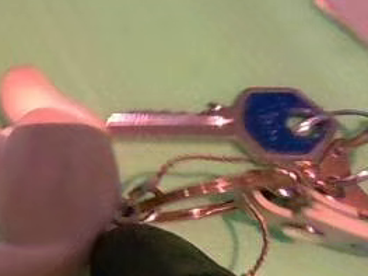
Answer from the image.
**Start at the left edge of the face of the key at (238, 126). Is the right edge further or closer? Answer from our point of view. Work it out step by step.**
Normal (right, down, forward): (0.21, -0.68, -0.70)
Result: further

